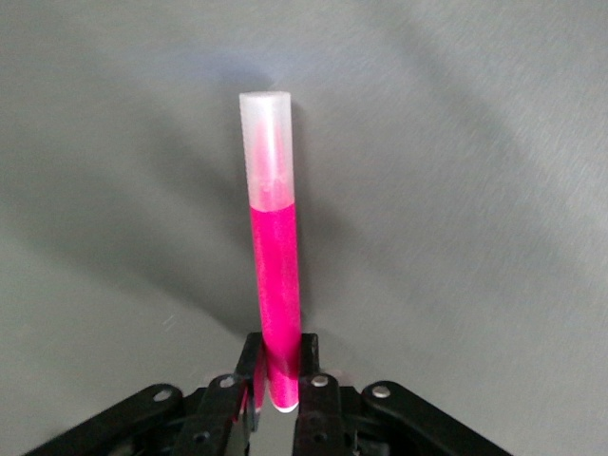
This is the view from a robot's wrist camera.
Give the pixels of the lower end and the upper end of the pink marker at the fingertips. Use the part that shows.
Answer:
(287, 412) and (263, 92)
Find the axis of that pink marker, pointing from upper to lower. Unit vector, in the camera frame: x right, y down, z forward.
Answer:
(0.03, 0.92, 0.38)
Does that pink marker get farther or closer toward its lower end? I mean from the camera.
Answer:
farther
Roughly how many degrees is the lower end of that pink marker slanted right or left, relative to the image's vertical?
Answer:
right by 4°
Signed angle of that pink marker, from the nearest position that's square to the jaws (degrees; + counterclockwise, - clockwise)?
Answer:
1
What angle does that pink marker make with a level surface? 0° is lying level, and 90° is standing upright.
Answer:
3°
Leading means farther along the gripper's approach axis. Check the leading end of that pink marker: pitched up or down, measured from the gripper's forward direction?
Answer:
down
